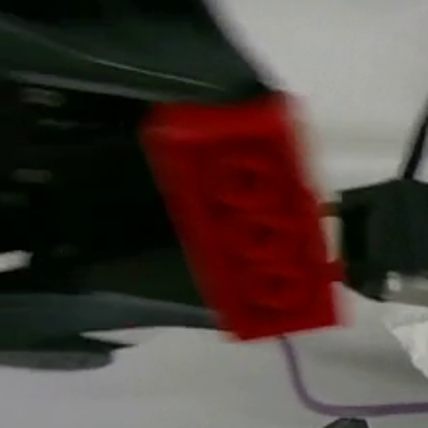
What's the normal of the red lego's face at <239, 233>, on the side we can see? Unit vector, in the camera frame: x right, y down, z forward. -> [-0.22, 0.46, -0.86]
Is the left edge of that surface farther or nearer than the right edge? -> Farther
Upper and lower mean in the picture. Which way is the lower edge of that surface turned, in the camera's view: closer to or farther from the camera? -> Farther
